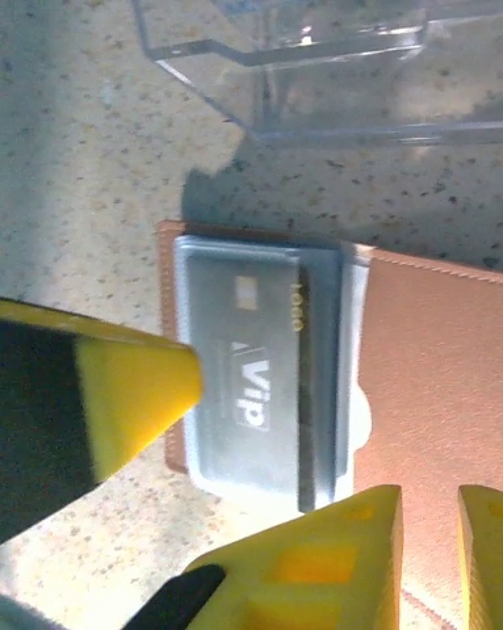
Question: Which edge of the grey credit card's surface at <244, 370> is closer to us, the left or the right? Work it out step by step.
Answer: Normal (right, down, forward): (-0.65, 0.17, -0.74)
Result: The right edge

